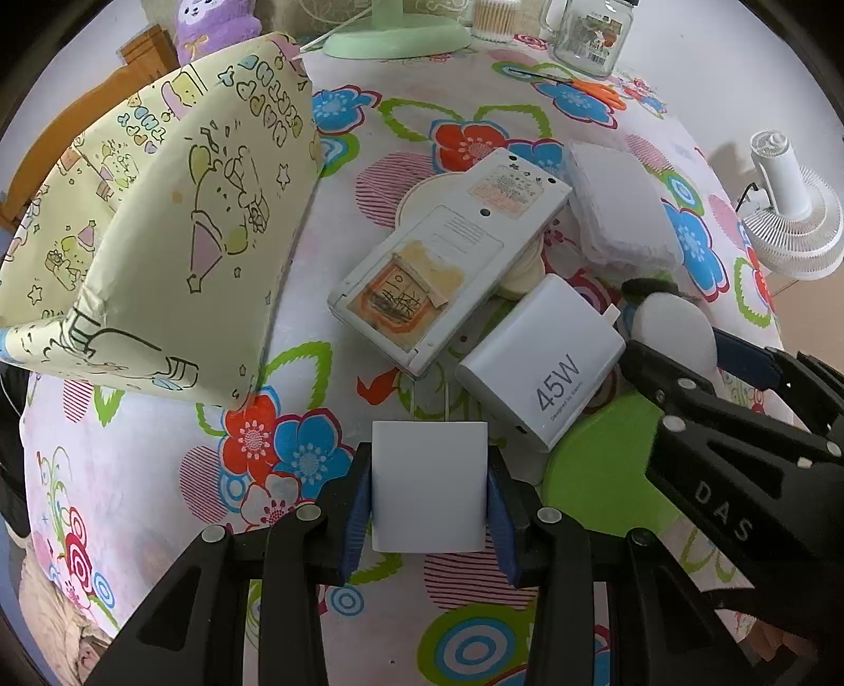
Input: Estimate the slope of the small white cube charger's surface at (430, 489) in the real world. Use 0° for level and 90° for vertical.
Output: 0 degrees.
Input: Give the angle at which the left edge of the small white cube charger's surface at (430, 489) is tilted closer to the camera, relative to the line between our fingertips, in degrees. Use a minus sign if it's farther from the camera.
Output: 0
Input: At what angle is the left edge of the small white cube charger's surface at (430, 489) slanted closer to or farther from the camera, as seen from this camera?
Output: Closer by 2 degrees.
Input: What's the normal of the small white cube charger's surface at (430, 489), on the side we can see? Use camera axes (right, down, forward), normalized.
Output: (0.01, -0.31, -0.95)
